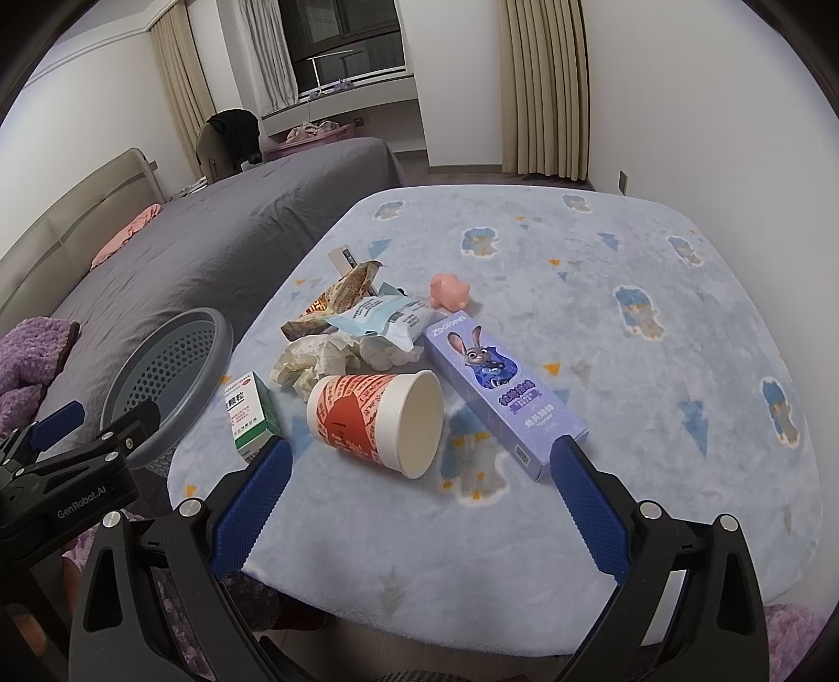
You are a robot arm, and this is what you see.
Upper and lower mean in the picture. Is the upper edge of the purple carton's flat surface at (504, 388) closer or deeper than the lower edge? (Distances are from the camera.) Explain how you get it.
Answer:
Normal (right, down, forward): (-0.16, -0.69, -0.71)
Result: deeper
